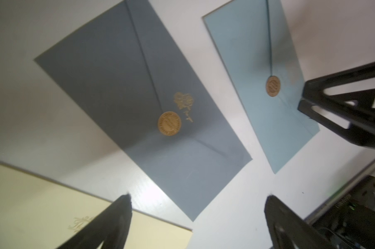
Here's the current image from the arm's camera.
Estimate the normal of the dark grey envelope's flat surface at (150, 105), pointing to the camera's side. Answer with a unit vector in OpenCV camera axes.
(0.23, 0.12, -0.97)
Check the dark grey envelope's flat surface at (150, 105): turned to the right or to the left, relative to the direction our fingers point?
Right.
